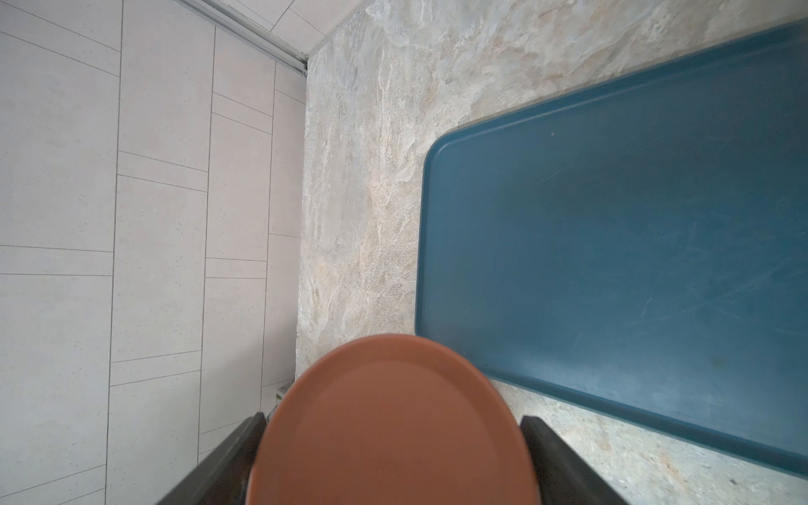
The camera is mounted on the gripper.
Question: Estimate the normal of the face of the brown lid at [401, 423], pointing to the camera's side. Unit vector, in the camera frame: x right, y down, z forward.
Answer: [-0.10, -0.44, -0.89]

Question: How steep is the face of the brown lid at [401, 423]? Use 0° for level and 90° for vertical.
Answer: 41 deg

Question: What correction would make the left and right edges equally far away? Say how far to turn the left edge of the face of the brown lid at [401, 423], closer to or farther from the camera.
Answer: turn it 6 deg closer to the camera

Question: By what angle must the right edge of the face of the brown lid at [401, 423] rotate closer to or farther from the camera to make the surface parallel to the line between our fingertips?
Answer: turn it 8 deg farther from the camera

